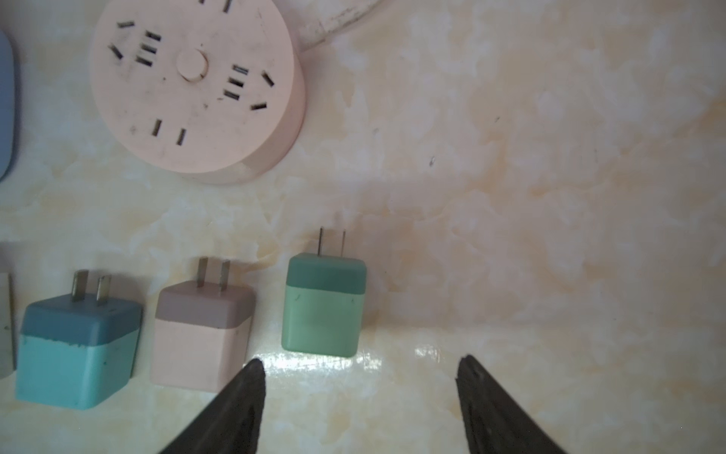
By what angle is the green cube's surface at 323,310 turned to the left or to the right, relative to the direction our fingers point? 1° right
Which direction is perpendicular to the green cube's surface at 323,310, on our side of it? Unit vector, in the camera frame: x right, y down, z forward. [0.04, 0.00, -1.00]
